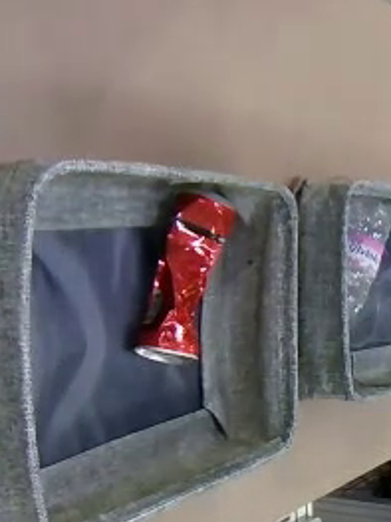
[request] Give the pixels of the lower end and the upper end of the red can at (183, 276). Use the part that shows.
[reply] (160, 360) and (211, 193)
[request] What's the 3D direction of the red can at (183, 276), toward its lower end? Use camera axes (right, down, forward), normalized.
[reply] x=-0.28, y=0.93, z=-0.24
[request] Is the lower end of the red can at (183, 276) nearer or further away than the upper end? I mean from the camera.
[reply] nearer
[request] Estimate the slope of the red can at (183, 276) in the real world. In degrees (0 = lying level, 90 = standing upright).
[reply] 3°
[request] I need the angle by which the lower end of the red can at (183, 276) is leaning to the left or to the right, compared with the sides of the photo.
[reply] 17° left
